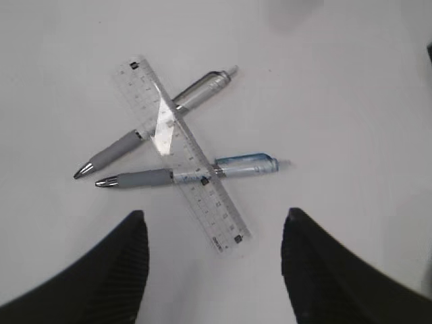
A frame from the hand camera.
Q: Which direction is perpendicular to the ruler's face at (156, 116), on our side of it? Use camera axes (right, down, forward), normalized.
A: (0.15, -0.04, -0.99)
